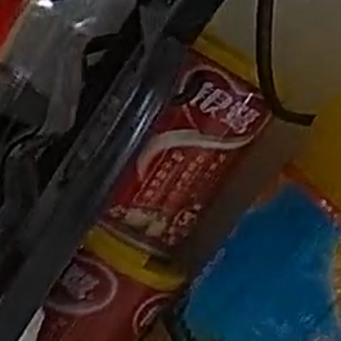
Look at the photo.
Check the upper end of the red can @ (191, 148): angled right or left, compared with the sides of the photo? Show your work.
Ends: upper (249, 57); lower (133, 241)
Result: Right
